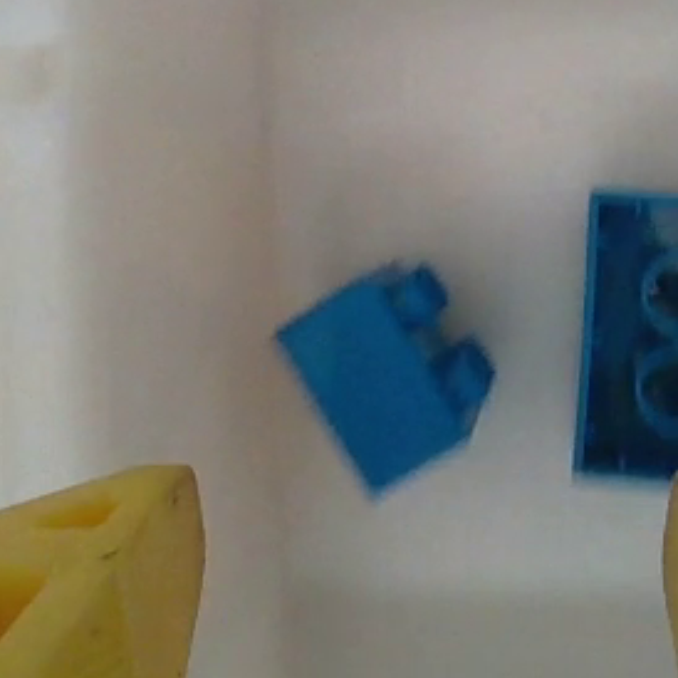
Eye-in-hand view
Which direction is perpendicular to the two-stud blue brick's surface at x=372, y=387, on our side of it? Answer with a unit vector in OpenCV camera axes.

x=-0.19, y=0.15, z=-0.97

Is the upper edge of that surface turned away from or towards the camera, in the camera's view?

Towards.

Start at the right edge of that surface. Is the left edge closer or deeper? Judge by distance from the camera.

Deeper.

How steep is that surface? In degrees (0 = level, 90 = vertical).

4°.

